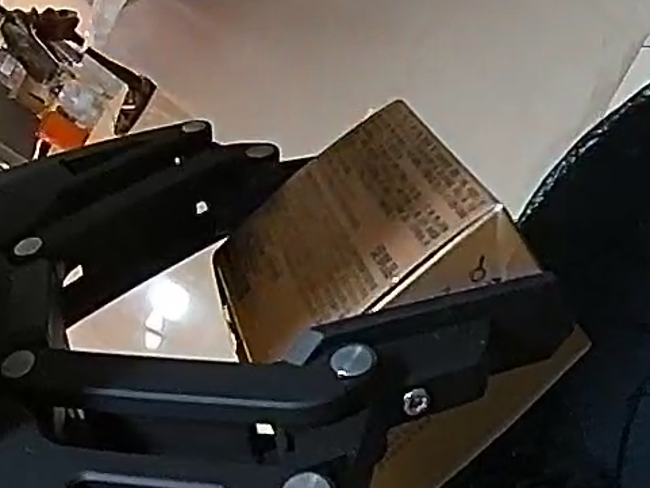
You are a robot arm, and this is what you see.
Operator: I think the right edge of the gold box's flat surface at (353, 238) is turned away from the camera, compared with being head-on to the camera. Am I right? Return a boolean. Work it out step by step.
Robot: Normal (right, down, forward): (-0.56, -0.62, -0.55)
Result: False
